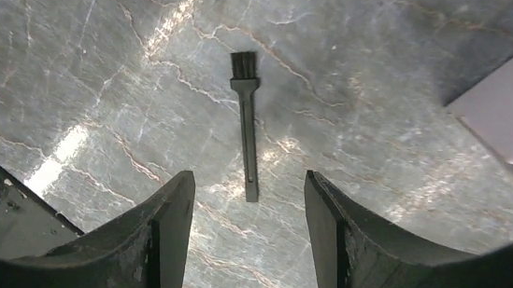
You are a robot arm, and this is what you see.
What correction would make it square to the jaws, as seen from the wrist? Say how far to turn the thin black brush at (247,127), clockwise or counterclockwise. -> Turn it clockwise by 3°
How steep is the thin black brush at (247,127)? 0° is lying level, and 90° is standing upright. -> 0°
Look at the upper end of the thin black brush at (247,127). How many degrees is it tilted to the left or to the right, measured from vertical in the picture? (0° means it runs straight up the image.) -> To the left by 3°
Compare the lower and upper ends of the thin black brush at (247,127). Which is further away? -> The lower end
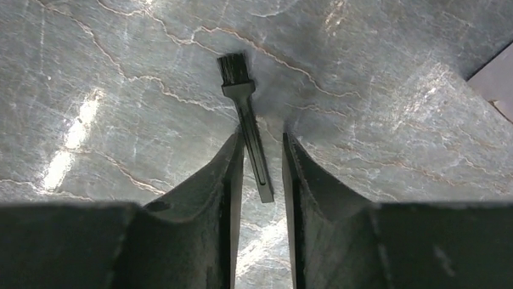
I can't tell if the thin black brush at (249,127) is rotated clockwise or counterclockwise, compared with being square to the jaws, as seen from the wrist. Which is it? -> Counterclockwise
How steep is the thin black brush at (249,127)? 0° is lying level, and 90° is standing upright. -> 1°
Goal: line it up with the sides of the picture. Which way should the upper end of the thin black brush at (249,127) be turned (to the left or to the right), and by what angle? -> Turn it to the right by 15°
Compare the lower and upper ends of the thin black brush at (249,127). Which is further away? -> The lower end
